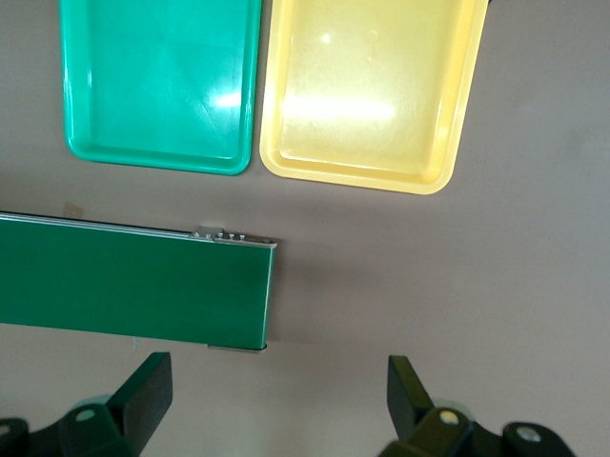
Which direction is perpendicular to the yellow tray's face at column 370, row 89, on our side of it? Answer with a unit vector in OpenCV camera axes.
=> [-0.01, 0.23, -0.97]
